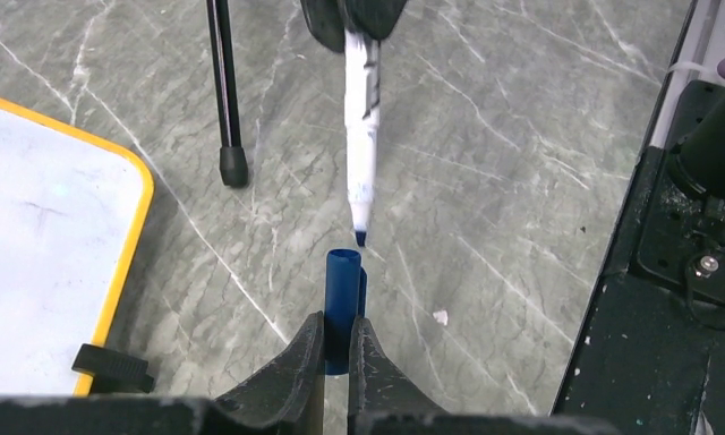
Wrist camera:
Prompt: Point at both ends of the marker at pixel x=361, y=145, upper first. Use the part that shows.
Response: x=363, y=31 and x=360, y=246

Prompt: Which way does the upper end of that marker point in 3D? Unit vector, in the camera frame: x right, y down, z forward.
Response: x=0.01, y=-0.99, z=-0.14

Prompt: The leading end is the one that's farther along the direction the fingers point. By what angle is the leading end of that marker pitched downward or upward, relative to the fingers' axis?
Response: 55 degrees upward.

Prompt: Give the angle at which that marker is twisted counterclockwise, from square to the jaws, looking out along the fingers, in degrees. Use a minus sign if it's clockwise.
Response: 0

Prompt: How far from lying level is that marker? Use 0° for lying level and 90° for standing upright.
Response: 45 degrees.

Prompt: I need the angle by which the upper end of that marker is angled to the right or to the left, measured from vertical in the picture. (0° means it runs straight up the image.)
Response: 1 degree to the right.

